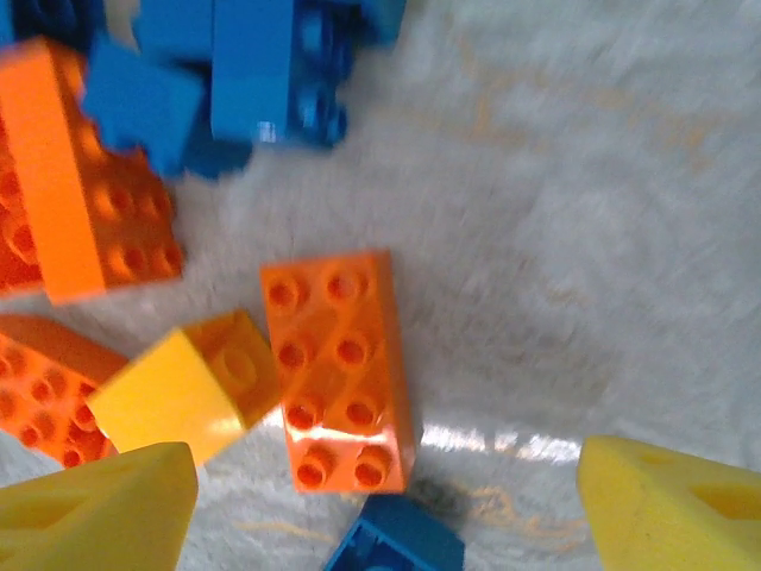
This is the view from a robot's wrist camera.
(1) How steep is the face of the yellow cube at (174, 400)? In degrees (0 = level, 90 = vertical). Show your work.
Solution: Normal (right, down, forward): x=-0.23, y=0.10, z=-0.97
Up: x=-0.23, y=0.12, z=-0.97
Result: 1°.
